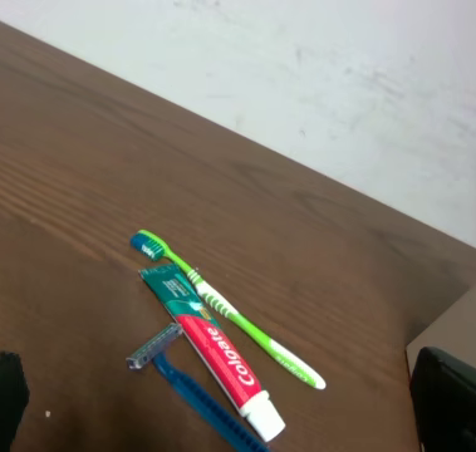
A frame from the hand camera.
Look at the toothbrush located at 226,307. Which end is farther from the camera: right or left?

Left.

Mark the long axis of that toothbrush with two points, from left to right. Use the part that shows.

139,230 and 321,391

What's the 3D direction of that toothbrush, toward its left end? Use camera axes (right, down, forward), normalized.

[-0.76, -0.60, 0.26]

